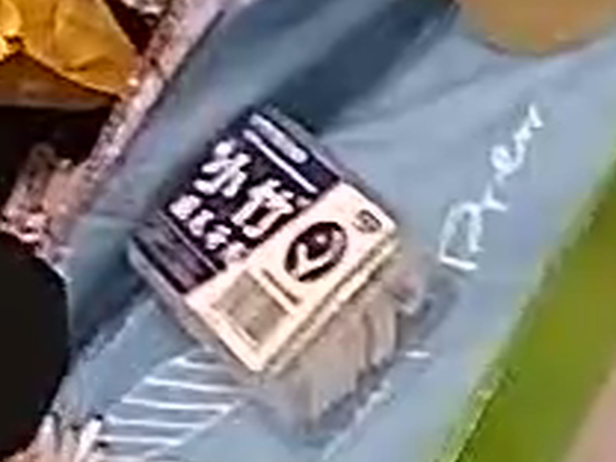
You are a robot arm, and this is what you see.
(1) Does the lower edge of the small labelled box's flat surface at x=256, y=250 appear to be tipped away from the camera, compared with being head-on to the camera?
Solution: No.
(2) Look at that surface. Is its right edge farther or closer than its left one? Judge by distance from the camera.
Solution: Closer.
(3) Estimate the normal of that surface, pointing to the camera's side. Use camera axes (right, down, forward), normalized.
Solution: (-0.49, -0.58, -0.65)
